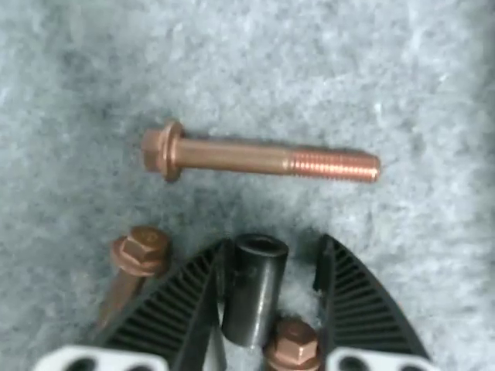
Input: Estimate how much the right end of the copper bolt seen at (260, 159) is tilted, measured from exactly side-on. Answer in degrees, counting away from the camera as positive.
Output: -3
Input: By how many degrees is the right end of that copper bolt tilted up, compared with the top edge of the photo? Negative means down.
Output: -5
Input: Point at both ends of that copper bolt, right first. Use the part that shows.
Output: (379, 170) and (141, 149)
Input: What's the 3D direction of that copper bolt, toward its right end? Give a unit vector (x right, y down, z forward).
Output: (0.99, 0.09, -0.08)
